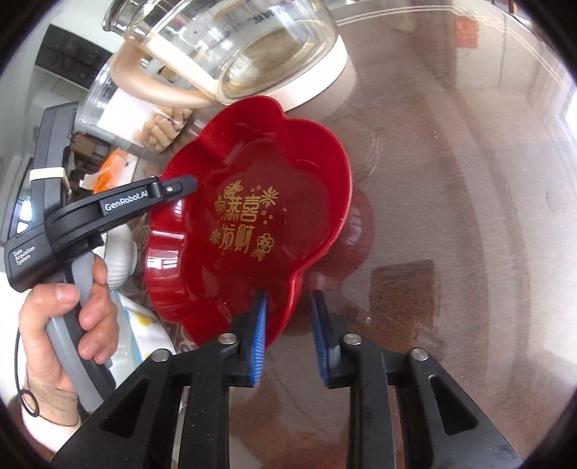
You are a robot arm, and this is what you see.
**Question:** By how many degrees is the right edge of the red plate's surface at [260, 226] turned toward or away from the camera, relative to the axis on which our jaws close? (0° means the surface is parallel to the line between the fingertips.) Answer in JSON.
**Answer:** {"direction": "toward", "degrees": 29}

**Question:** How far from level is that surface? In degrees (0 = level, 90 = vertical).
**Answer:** 0 deg

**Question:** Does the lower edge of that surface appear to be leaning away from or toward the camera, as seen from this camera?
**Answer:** toward

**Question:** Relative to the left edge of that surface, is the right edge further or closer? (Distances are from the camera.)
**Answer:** closer

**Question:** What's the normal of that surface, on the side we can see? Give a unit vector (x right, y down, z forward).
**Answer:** x=-0.48, y=-0.21, z=-0.85

